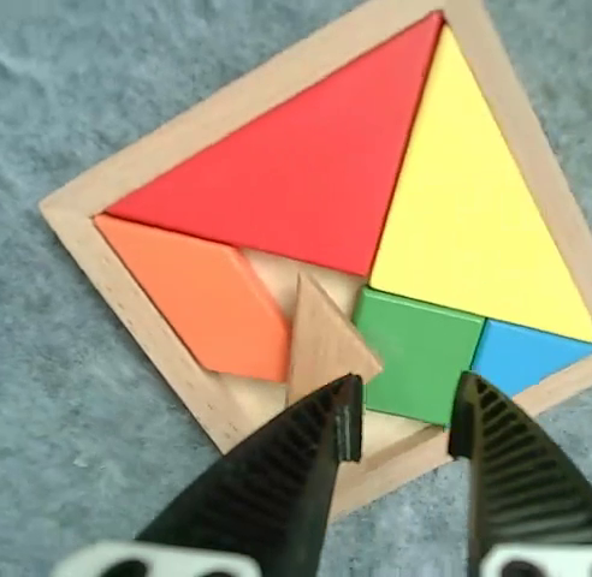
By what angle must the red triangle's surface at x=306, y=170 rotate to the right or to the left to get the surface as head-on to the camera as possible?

turn it 7 degrees right

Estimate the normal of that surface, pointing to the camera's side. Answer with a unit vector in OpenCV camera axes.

(-0.13, 0.24, -0.96)

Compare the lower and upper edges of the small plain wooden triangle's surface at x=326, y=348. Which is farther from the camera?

lower

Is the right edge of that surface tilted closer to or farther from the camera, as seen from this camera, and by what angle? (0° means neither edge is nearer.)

7 degrees closer

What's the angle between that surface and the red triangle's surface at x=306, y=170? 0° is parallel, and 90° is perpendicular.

2 degrees

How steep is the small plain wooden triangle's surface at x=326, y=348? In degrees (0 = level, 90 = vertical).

3 degrees

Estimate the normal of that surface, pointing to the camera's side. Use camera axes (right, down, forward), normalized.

(-0.17, 0.21, -0.96)

